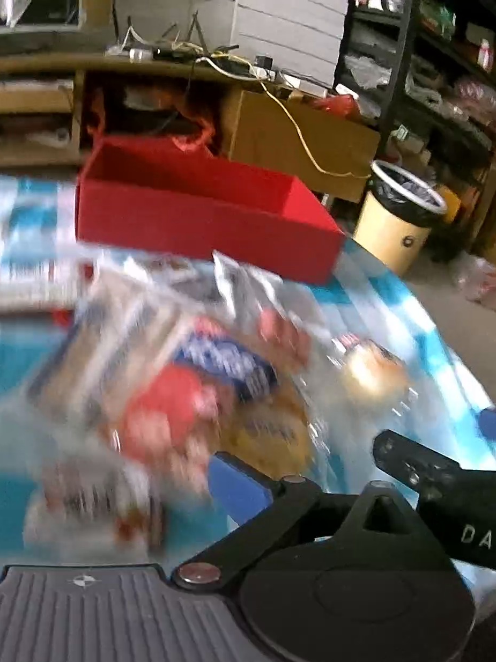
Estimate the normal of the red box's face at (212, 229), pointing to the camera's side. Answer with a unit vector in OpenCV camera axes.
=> x=0.14, y=0.65, z=-0.74
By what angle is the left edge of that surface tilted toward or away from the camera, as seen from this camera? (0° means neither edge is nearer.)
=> Toward by 6 degrees
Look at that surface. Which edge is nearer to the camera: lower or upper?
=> Upper
